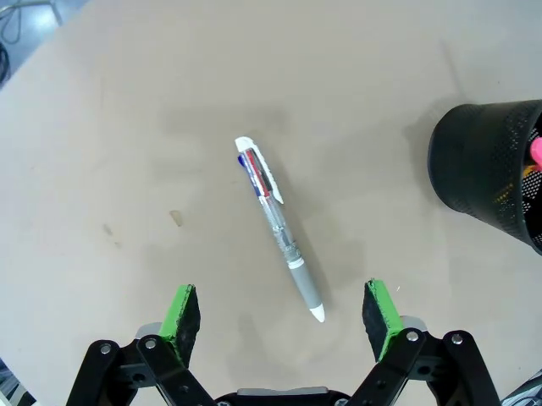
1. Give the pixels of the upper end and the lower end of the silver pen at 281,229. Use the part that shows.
242,135 and 320,322
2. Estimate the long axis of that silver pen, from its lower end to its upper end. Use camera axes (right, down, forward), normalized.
[-0.38, -0.91, -0.15]
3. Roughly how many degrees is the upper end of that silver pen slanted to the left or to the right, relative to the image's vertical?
23° left
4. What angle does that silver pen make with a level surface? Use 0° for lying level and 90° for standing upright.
1°
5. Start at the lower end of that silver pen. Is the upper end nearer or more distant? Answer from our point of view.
nearer
